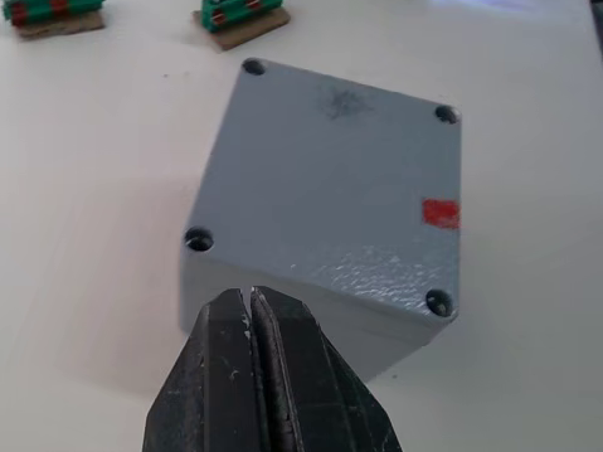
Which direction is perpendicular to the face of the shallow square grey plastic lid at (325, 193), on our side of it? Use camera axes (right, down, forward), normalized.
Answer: (0.23, -0.56, -0.80)
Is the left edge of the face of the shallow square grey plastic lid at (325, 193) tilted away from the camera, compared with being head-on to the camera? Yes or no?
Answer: No
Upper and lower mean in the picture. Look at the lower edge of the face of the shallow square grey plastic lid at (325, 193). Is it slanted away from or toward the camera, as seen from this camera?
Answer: Toward
